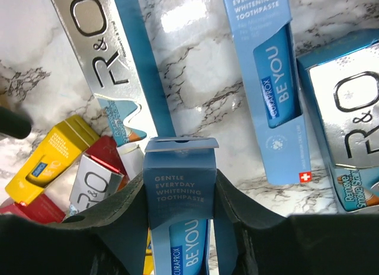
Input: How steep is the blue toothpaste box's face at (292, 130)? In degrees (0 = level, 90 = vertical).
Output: 0°
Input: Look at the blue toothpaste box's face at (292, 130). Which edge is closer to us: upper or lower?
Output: the upper edge
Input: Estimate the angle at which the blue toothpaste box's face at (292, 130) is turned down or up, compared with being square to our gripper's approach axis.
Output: up by 18°
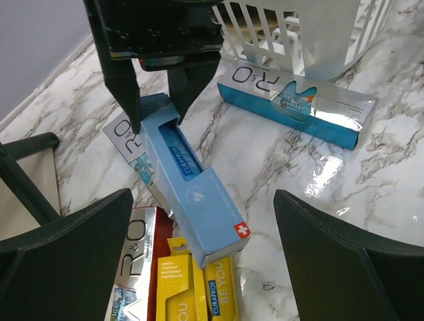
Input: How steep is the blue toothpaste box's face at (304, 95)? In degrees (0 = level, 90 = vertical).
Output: 1°
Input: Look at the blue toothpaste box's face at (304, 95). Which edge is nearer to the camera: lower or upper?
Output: the lower edge
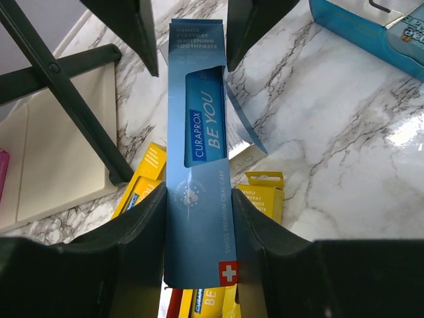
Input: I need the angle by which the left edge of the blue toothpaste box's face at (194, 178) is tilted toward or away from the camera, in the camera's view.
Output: toward the camera by 1°
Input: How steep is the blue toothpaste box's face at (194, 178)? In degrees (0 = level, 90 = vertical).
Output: 35°
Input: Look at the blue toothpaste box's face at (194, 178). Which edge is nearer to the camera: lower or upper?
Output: the lower edge
